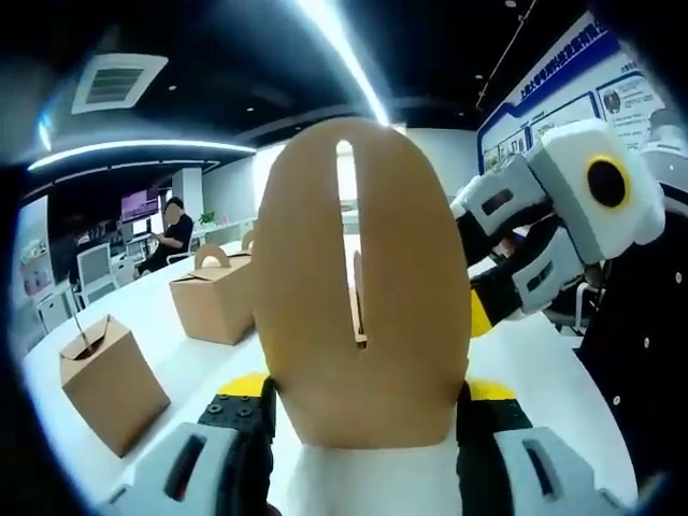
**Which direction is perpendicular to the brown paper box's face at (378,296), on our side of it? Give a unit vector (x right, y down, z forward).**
(-0.12, 0.24, -0.96)

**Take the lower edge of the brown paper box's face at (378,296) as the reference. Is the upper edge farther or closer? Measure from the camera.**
Closer

